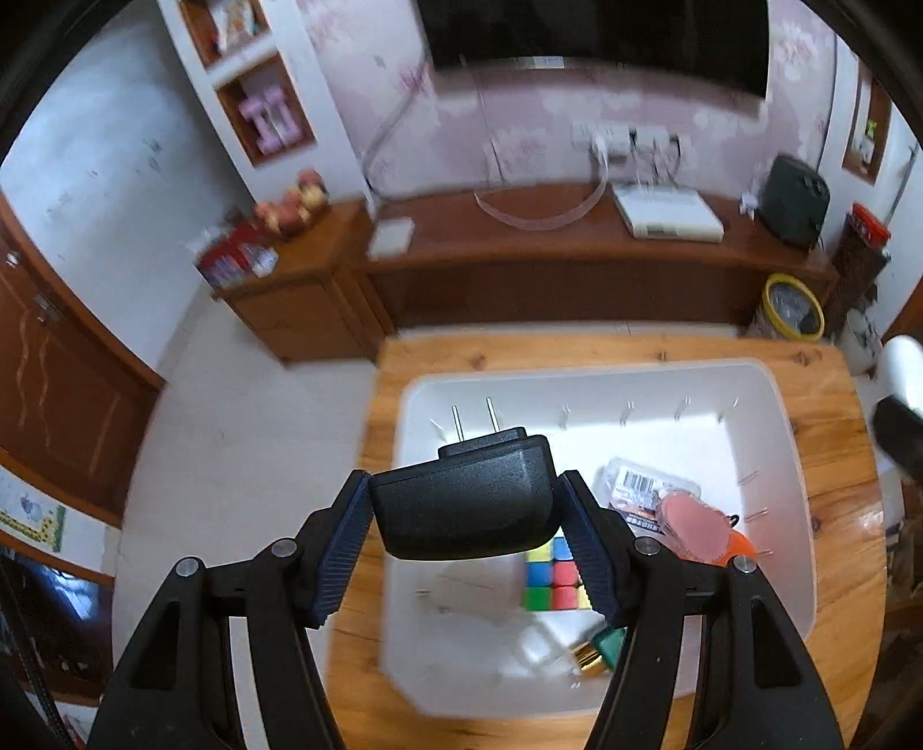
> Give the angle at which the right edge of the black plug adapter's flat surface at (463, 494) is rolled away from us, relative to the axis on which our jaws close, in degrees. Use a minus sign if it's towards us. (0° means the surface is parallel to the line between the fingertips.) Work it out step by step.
Normal (right, down, forward): x=-0.15, y=-0.30, z=-0.94
Line between the fingertips: x=1.00, y=0.01, z=0.01
Result: -9
